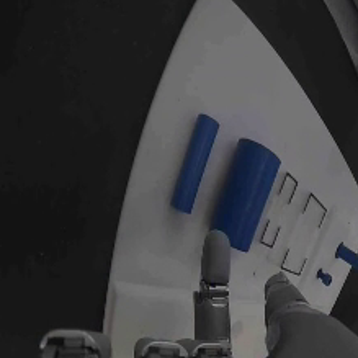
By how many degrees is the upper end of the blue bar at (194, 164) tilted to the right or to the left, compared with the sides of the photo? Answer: Right by 20°
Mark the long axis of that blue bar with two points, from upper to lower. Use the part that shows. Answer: (211, 118) and (179, 209)
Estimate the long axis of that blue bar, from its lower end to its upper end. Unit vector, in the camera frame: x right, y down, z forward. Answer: x=0.37, y=-0.93, z=-0.02
